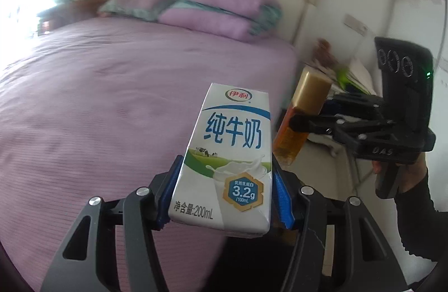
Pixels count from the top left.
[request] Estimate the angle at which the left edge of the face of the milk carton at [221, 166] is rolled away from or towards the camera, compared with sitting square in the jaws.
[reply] Towards by 7°.
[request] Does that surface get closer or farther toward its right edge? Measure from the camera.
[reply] Farther.
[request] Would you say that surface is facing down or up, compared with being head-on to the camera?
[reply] Up.
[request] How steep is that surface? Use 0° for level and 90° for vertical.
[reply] 11°.
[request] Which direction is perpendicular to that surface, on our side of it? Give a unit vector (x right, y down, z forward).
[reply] (0.14, -0.55, -0.82)
